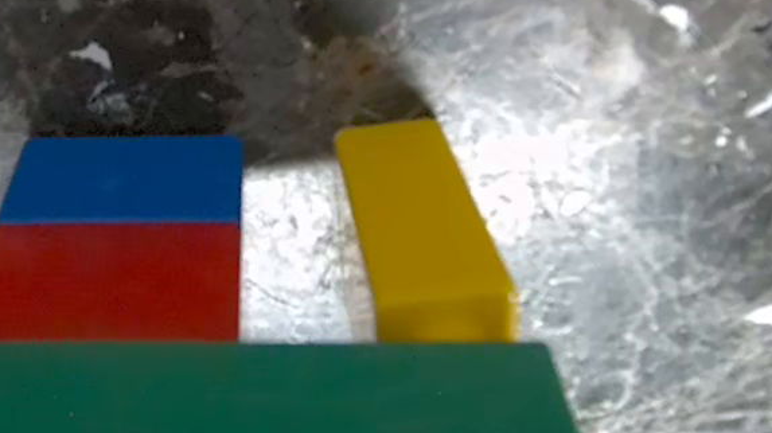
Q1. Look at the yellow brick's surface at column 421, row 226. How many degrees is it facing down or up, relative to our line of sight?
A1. Up by 51 deg

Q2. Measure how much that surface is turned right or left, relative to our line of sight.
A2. Right by 2 deg

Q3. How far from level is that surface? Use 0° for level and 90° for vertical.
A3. 84 deg

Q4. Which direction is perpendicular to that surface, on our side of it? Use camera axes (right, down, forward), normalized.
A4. x=0.00, y=-0.78, z=-0.63

